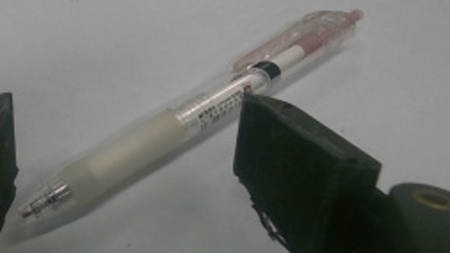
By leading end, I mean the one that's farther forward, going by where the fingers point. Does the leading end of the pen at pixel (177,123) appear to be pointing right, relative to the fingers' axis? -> yes
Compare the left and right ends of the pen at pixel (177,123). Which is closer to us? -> left
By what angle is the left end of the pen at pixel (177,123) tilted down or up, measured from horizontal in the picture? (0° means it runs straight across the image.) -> 33 degrees down
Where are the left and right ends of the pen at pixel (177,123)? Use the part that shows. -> (24,221) and (357,7)
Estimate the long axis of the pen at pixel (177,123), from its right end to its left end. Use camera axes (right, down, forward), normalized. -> [-0.65, 0.47, -0.59]
